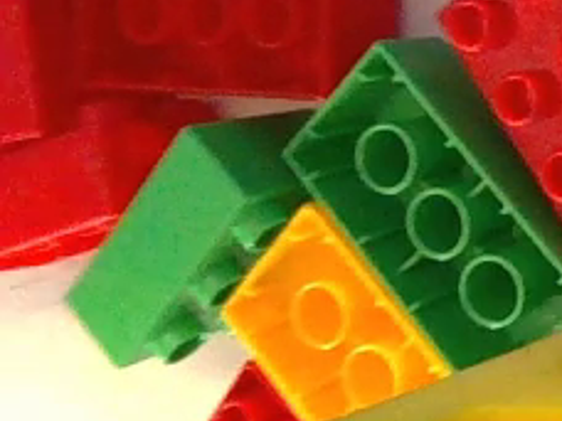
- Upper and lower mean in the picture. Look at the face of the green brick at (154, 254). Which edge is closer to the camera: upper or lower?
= upper
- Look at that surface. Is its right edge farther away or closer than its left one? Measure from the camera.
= closer
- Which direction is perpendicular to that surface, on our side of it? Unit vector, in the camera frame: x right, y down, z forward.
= (-0.68, 0.18, -0.71)
